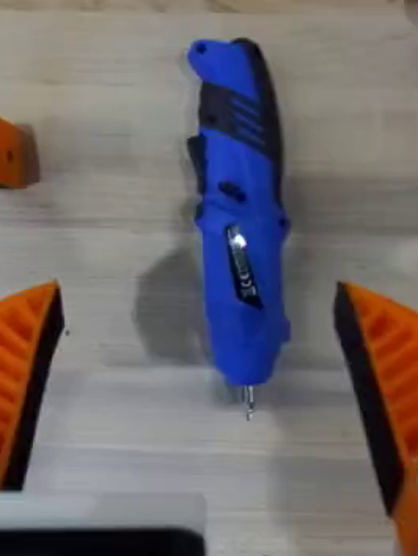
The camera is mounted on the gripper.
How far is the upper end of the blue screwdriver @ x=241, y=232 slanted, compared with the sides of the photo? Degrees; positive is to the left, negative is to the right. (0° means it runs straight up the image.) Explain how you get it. Ends: upper x=235, y=37; lower x=247, y=418
Result: 2
